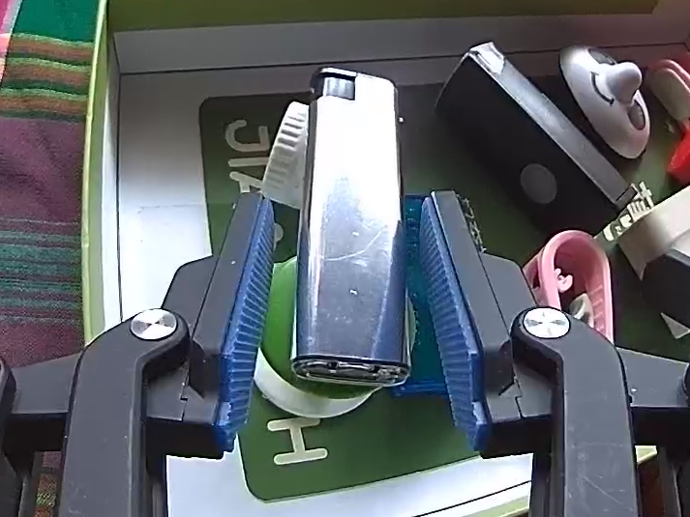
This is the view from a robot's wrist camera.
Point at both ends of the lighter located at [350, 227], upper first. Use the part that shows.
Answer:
[349, 67] and [350, 385]
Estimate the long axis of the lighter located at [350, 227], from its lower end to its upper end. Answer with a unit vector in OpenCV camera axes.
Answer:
x=0.00, y=-0.89, z=0.46
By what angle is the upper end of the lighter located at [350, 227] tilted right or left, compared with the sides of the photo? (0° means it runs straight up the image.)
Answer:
0°.
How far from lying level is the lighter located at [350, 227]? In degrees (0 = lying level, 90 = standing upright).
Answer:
5°.
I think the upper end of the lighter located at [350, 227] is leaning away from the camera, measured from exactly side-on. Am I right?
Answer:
Yes.
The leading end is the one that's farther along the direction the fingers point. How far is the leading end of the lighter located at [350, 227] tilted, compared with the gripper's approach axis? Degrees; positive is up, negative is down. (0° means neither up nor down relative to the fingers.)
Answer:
28
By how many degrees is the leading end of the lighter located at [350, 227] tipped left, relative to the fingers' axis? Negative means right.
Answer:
-1
